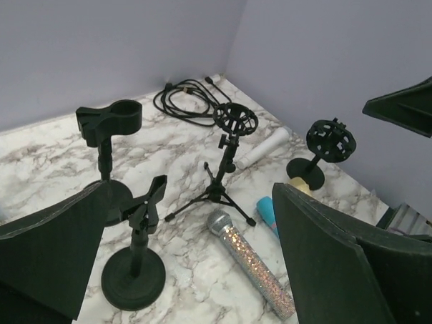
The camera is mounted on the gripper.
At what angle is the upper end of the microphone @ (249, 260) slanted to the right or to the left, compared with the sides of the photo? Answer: 38° left
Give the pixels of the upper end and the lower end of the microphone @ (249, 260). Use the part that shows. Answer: (212, 212) and (291, 315)
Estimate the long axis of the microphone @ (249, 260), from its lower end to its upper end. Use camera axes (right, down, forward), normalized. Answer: [-0.60, -0.71, 0.35]
